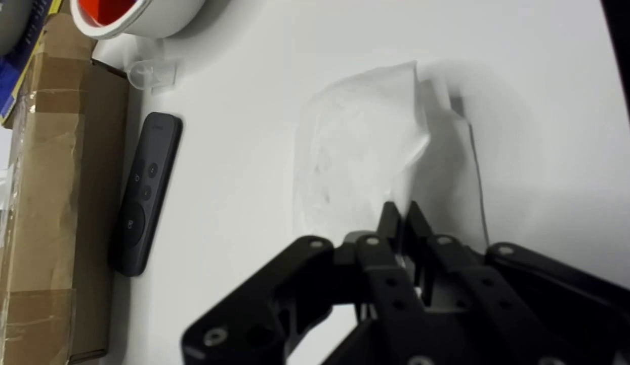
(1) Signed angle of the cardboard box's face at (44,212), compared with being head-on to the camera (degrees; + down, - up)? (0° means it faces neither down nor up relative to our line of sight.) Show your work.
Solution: Normal (right, down, forward): (0.22, -0.20, -0.96)
Result: -8
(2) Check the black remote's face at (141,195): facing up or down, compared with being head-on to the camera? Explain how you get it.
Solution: Normal (right, down, forward): (-0.53, -0.16, -0.83)
Result: up
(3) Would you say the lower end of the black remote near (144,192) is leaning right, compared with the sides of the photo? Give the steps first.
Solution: Ends: lower (122,275); upper (165,113)
Result: no
